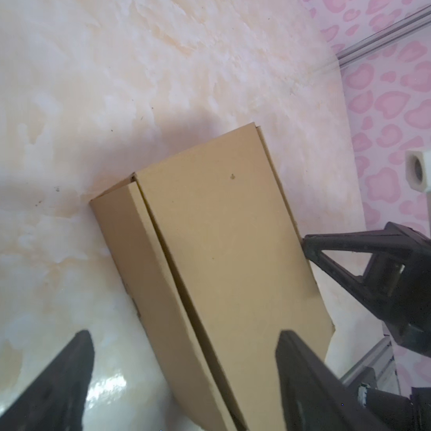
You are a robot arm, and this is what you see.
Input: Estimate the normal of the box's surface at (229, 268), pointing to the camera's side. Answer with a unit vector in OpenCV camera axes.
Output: x=0.74, y=-0.19, z=-0.64
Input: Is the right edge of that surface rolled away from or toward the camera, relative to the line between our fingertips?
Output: Away.
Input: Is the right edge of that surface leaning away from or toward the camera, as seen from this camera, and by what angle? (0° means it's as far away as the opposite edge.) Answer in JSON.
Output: {"direction": "away", "degrees": 51}
